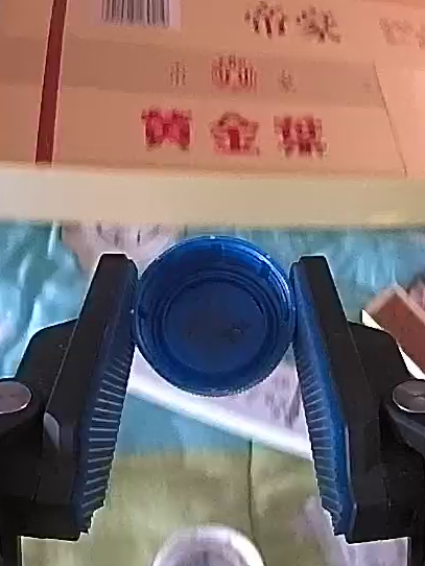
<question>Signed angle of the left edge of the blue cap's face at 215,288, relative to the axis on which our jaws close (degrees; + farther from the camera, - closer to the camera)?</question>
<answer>-2</answer>
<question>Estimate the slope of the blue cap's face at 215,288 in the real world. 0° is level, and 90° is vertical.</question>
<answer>21°</answer>
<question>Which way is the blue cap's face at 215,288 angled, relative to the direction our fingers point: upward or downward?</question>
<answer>upward</answer>
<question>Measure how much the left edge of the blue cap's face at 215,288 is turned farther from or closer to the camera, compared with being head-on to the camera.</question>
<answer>closer to the camera by 2°</answer>
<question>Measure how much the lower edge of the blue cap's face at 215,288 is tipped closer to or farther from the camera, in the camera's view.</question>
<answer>closer to the camera by 7°</answer>
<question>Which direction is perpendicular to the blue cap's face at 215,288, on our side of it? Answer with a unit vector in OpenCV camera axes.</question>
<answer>x=0.03, y=-0.13, z=-0.99</answer>
